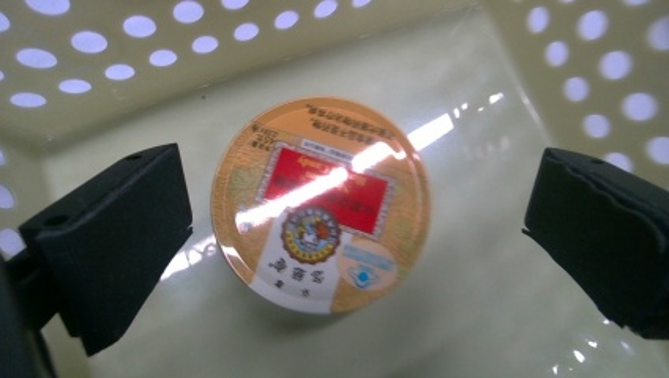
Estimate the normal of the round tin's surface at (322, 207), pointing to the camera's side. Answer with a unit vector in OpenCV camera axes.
x=0.04, y=-0.19, z=-0.98

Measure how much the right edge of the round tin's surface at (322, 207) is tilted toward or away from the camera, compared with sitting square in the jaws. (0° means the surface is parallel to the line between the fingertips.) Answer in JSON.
{"direction": "away", "degrees": 3}

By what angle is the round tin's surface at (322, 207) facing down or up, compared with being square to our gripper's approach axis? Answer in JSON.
{"direction": "up", "degrees": 28}

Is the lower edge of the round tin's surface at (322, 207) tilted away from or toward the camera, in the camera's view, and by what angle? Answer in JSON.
{"direction": "toward", "degrees": 8}

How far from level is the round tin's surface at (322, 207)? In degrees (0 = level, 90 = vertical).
0°

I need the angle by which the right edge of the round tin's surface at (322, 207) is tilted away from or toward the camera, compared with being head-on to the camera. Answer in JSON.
{"direction": "away", "degrees": 1}

